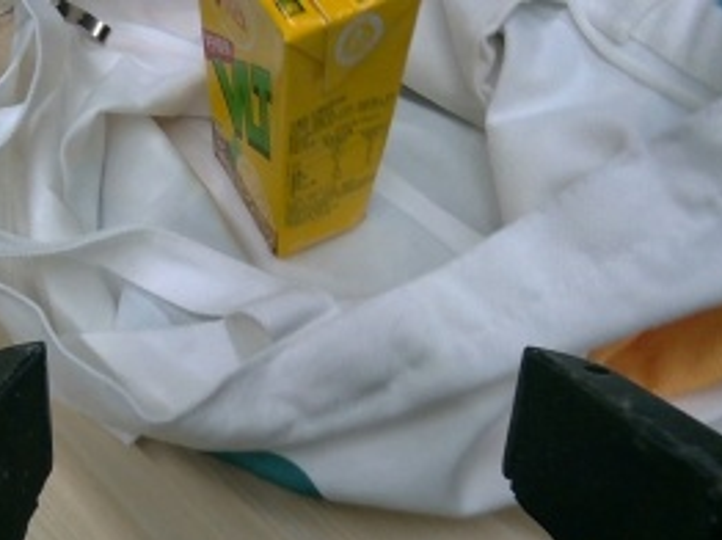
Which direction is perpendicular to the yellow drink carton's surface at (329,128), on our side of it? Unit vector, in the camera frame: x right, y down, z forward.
[0.51, 0.77, -0.39]
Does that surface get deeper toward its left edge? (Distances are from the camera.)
no
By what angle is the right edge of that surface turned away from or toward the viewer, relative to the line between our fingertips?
away from the viewer by 25 degrees
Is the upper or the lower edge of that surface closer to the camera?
the upper edge
